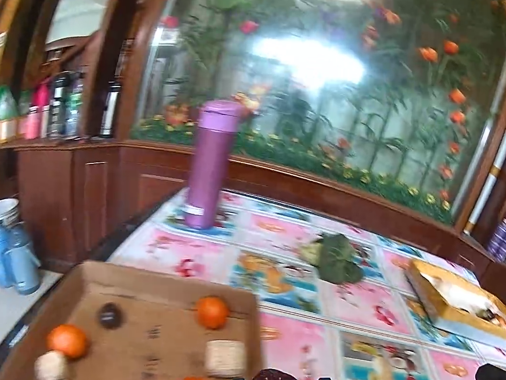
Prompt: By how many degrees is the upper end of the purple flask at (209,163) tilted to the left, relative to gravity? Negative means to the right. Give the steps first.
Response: Ends: upper (224,99); lower (197,228)
Axis, lower to upper (right, down, forward): (0.22, -0.94, -0.25)
Up: (0.24, -0.93, -0.26)
Result: 1

